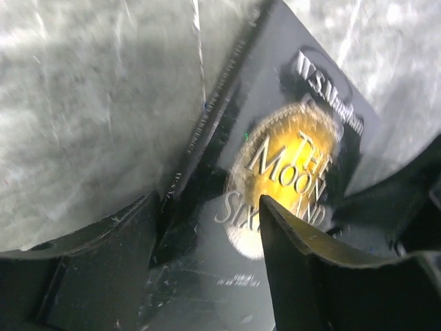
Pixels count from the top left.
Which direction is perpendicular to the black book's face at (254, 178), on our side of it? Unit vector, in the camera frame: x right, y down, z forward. [0.51, 0.30, -0.81]
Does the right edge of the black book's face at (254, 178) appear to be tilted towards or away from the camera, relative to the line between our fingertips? Away
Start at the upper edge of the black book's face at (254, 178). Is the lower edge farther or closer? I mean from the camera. Farther
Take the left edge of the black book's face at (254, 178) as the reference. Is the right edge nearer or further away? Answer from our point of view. Further away
